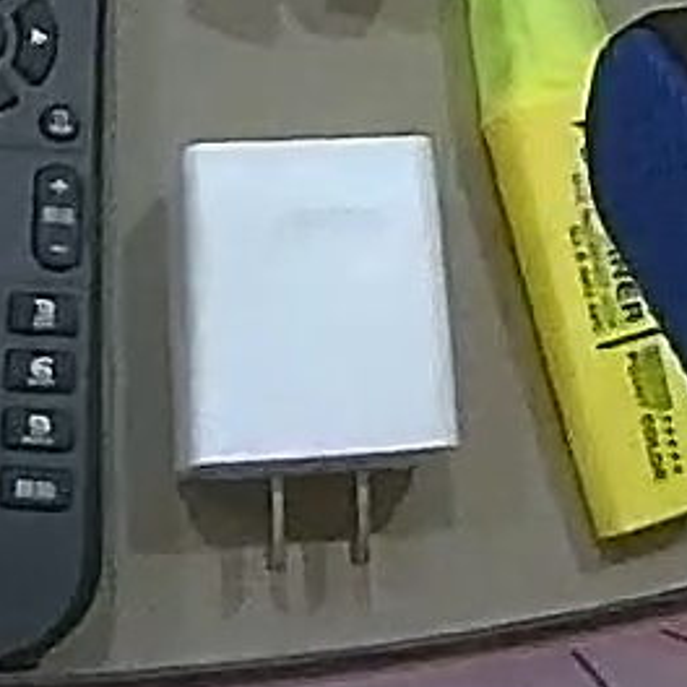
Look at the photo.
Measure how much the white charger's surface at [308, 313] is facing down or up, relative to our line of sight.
up by 12°
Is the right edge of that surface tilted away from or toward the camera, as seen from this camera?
away
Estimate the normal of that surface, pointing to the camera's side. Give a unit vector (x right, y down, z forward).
(0.23, -0.18, -0.96)
